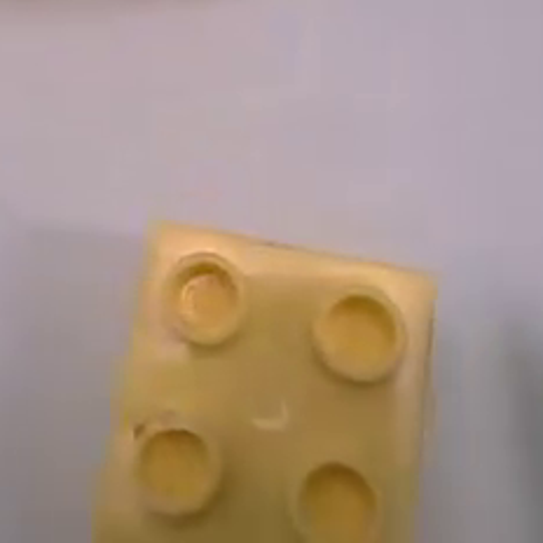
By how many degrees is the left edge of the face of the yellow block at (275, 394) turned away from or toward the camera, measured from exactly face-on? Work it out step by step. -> Normal (right, down, forward): (0.02, -0.13, -0.99)
Result: toward by 1 deg
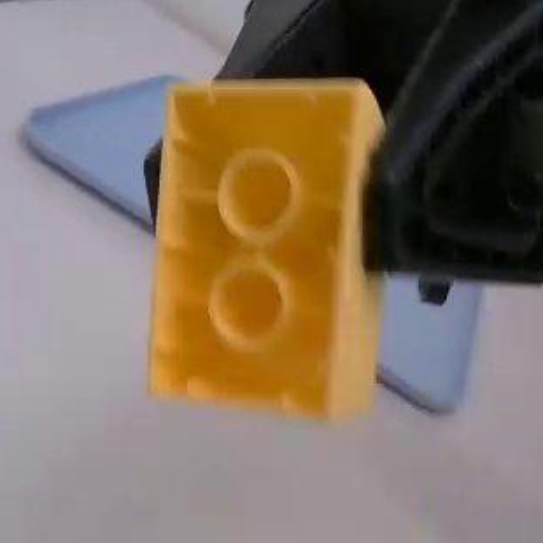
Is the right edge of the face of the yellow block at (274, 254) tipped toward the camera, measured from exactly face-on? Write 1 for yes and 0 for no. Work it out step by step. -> Normal (right, down, forward): (-0.43, -0.08, -0.90)
Result: 1
